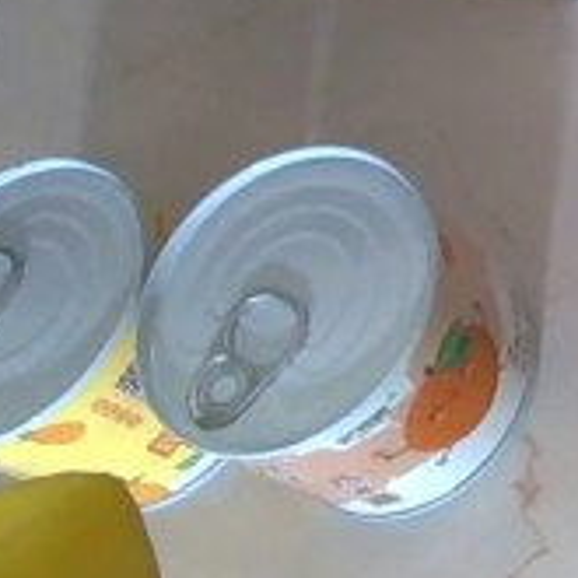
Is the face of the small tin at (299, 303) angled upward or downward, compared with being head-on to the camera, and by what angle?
up by 23 degrees
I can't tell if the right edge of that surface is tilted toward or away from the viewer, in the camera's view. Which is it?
toward
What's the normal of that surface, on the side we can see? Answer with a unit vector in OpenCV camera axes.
(-0.51, -0.35, -0.79)
